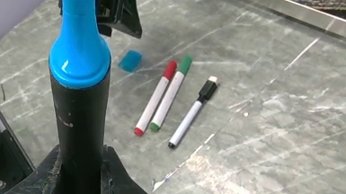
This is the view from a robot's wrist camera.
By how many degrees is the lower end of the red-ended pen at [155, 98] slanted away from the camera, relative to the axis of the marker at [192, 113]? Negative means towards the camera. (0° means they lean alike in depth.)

-6

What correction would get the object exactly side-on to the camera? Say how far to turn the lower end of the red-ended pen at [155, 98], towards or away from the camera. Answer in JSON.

{"turn": "away", "degrees": 24}

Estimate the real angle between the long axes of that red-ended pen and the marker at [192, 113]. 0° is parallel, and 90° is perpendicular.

10°.

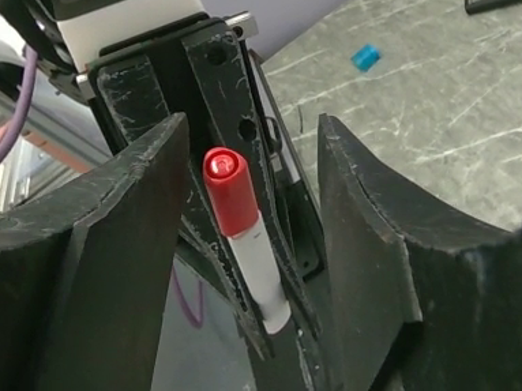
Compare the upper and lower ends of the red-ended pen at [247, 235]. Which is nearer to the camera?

Upper.

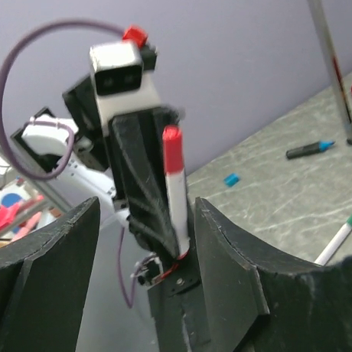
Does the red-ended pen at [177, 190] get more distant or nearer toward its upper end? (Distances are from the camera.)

Nearer.

